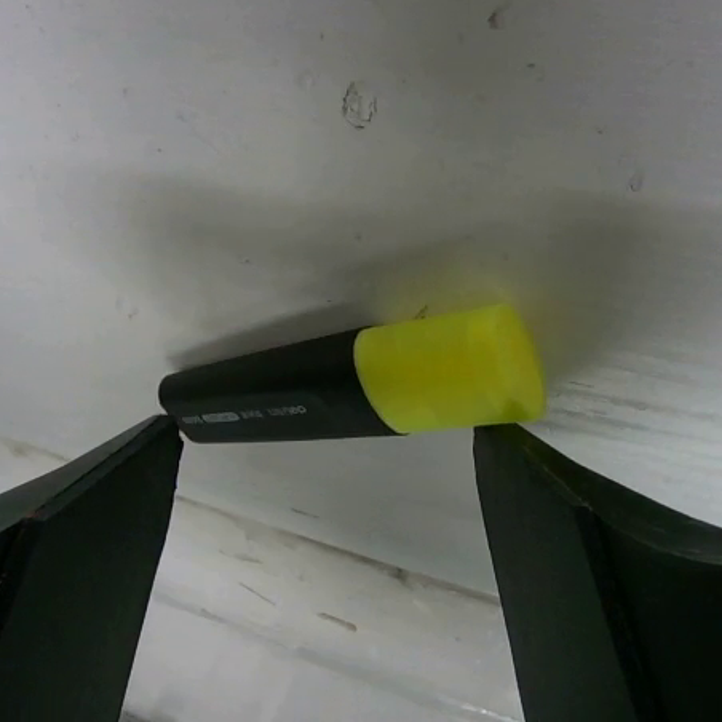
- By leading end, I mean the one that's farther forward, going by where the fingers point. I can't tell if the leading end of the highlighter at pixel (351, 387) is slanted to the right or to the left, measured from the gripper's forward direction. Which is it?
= to the left
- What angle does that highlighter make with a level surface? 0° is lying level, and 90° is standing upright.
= 0 degrees
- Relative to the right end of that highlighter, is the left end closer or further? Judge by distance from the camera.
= further
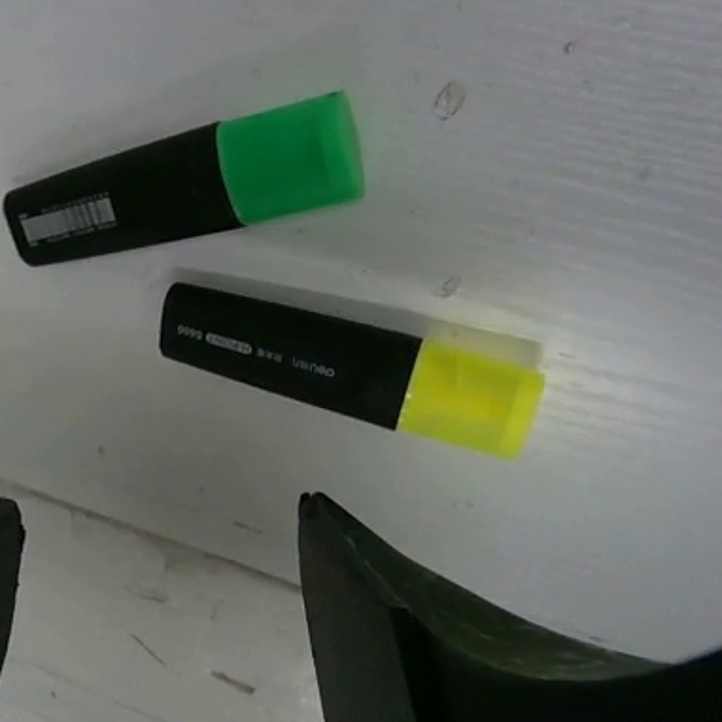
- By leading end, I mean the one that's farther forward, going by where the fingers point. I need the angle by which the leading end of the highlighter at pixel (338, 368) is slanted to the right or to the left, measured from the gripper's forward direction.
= 65 degrees to the left
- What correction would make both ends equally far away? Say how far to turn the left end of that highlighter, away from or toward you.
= turn it 7 degrees toward me
